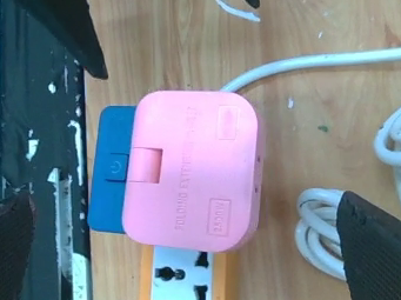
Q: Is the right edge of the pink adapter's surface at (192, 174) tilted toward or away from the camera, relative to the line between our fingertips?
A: Toward.
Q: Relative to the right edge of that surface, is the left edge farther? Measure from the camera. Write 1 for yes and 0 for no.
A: 1
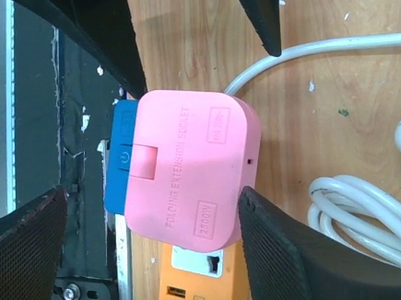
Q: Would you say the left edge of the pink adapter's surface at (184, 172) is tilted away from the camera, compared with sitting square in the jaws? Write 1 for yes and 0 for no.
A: 1
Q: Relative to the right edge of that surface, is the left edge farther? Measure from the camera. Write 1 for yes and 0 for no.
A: 1
